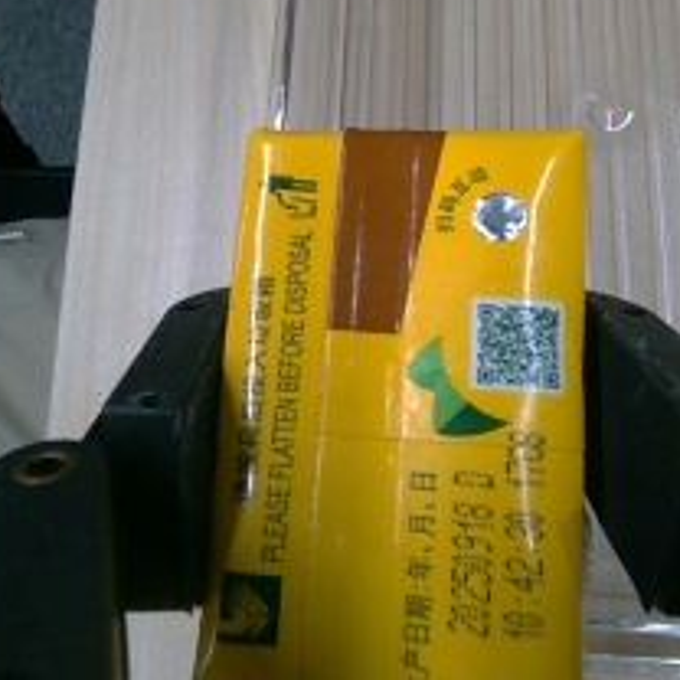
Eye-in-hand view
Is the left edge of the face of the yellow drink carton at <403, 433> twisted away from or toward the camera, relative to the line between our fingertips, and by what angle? 6 degrees away from the camera
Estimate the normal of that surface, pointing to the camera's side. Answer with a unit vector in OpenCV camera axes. x=-0.09, y=-0.13, z=-0.99
